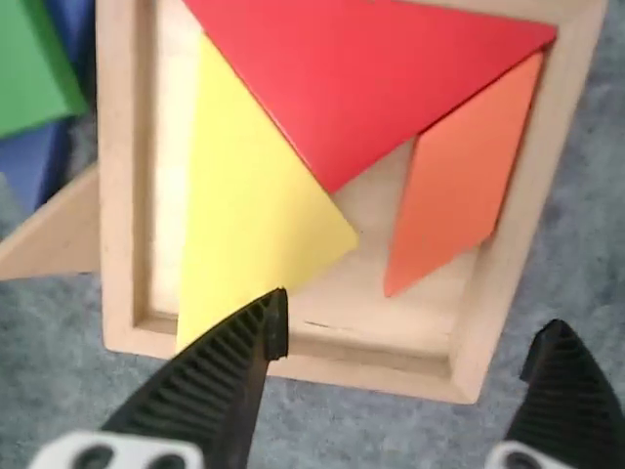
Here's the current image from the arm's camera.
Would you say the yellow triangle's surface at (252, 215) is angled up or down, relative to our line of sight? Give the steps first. Normal (right, down, forward): x=-0.09, y=0.35, z=-0.93
Result: Down
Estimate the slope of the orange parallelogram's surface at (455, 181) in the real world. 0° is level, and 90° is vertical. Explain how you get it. Normal (right, down, forward): x=-0.07, y=0.34, z=-0.94
Up: x=-0.05, y=0.34, z=-0.94
Result: 1 degree
